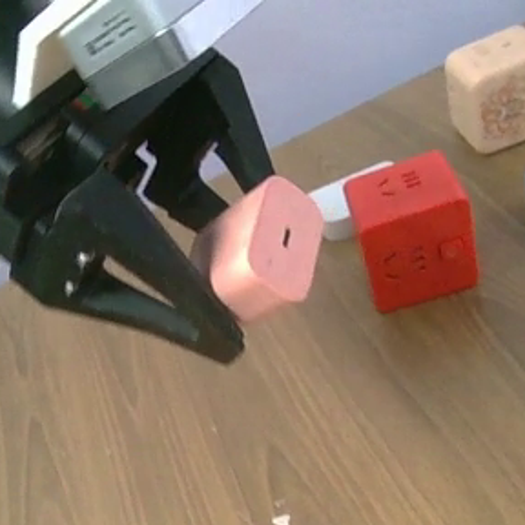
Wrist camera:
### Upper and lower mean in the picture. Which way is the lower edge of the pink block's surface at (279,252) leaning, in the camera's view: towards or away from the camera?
towards the camera

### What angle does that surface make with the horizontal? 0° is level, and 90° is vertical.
68 degrees

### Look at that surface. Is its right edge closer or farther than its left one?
farther

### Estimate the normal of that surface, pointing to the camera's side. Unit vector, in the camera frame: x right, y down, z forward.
x=0.70, y=-0.30, z=-0.64

